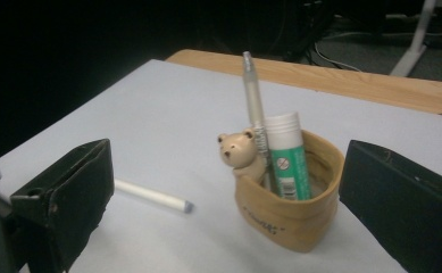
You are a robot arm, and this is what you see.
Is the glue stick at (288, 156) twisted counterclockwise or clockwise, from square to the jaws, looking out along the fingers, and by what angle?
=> 12 degrees counterclockwise.
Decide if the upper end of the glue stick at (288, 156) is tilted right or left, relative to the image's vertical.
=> Left.
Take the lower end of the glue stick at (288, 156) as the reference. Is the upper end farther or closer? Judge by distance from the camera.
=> Closer.
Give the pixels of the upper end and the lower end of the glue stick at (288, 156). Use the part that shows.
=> (280, 114) and (296, 200)
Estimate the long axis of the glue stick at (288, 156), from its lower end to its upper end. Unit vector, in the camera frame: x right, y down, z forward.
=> x=-0.20, y=-0.98, z=-0.08
